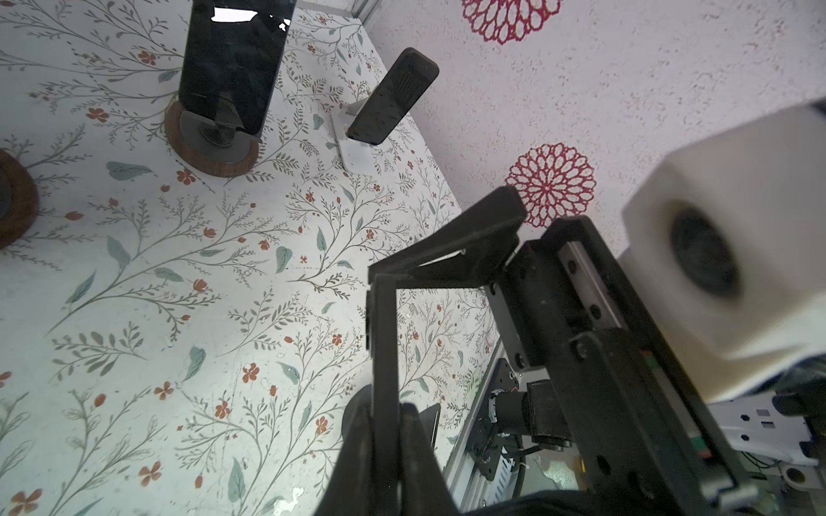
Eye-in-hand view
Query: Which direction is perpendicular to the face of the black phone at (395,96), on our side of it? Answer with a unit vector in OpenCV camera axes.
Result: x=0.37, y=0.89, z=-0.26
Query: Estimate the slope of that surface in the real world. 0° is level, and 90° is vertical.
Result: 81°
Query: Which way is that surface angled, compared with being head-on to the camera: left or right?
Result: right
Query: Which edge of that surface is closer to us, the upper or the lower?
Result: upper
